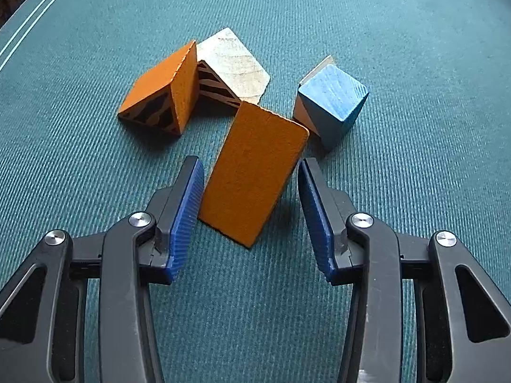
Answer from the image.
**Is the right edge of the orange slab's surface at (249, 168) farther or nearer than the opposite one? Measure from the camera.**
nearer

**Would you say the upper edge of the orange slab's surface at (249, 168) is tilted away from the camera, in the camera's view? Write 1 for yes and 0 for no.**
0

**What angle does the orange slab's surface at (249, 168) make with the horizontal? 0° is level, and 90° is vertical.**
49°

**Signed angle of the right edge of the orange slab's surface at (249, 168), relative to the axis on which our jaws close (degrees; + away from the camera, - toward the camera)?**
-25

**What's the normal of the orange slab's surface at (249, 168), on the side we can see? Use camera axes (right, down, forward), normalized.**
x=-0.39, y=0.35, z=-0.85

